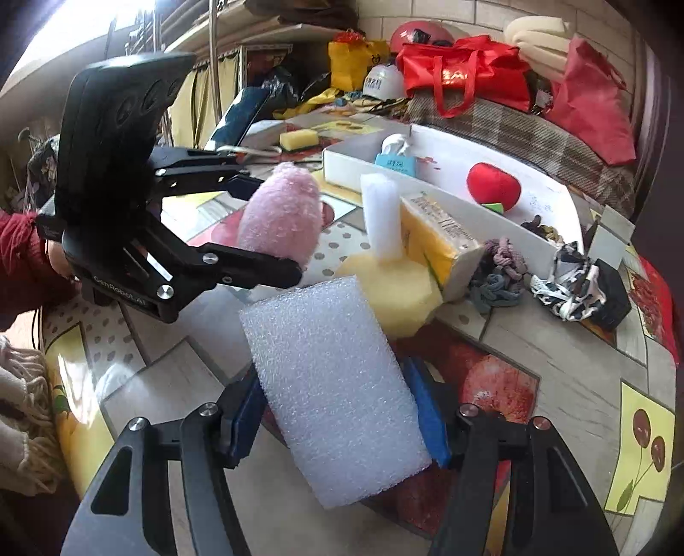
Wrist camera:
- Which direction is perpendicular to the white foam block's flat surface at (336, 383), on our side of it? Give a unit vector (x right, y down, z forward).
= (0.02, -0.55, -0.83)
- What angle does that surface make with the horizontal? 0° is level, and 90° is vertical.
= 11 deg
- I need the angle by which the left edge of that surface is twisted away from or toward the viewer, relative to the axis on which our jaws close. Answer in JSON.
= {"direction": "toward", "degrees": 1}
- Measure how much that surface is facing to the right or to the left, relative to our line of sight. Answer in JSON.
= {"direction": "none", "degrees": 0}
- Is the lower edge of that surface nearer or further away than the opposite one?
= Nearer
